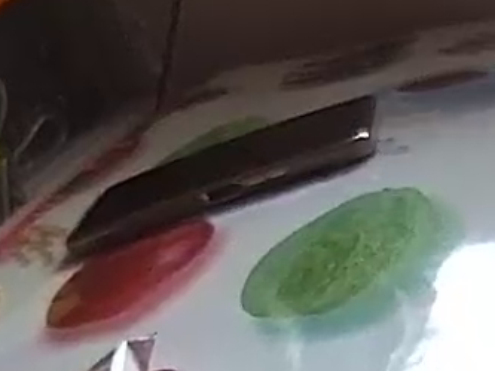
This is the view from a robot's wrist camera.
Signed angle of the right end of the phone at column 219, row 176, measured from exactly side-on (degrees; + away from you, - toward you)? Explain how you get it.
Ends: right column 382, row 124; left column 60, row 239
Axis, left to right (right, down, forward): x=0.92, y=-0.30, z=-0.27
Result: -17
